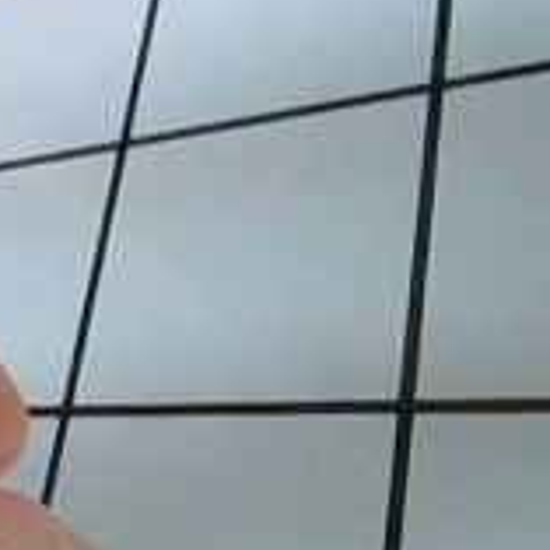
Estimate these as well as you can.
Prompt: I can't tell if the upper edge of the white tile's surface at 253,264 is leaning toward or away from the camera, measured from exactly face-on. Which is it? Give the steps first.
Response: Normal (right, down, forward): x=-0.46, y=-0.48, z=-0.74
Result: away

